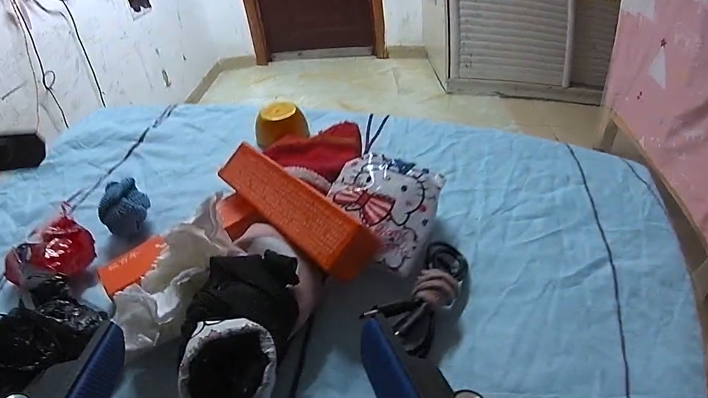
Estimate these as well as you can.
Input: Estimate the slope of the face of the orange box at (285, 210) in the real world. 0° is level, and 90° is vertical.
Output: 30 degrees
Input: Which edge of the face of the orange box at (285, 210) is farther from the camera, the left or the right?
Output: the left edge
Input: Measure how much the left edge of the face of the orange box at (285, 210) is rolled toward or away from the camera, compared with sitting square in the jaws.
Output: 35 degrees away from the camera
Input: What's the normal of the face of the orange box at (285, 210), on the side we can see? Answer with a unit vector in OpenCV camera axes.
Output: (-0.35, -0.44, -0.83)
